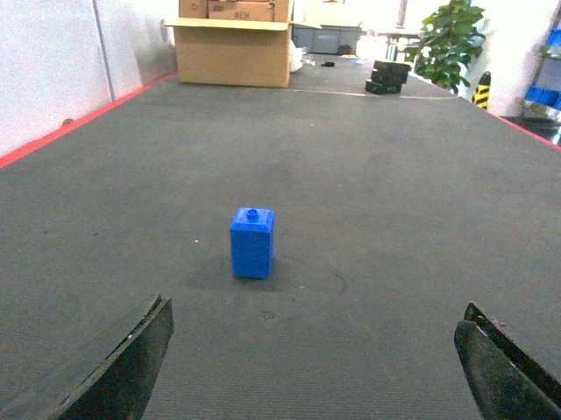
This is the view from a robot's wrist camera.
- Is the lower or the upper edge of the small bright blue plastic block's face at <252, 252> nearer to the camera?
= the upper edge
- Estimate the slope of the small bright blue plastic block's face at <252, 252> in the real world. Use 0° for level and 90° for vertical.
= 90°
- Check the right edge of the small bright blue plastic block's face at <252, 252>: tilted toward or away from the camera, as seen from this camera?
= toward the camera
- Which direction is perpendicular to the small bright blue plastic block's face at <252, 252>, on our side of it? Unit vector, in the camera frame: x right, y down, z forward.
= x=-0.10, y=0.48, z=-0.87
